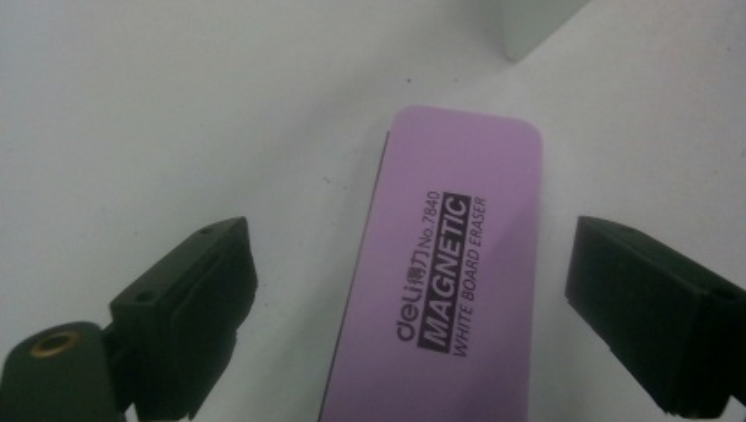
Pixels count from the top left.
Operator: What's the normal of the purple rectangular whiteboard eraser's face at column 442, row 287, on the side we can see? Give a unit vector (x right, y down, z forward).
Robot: x=-0.06, y=-0.39, z=-0.92
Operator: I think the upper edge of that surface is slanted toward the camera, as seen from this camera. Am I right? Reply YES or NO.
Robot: NO
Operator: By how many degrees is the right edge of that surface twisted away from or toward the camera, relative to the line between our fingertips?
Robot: 4 deg toward
